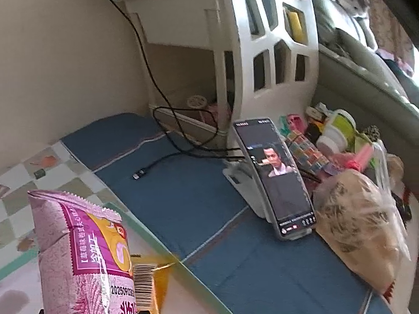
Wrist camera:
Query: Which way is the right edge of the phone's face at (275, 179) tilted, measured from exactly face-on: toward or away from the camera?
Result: Away from the camera.
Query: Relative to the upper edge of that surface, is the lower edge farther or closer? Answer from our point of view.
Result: Closer.
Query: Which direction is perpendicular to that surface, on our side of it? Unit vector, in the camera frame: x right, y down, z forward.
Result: x=0.28, y=-0.47, z=-0.84
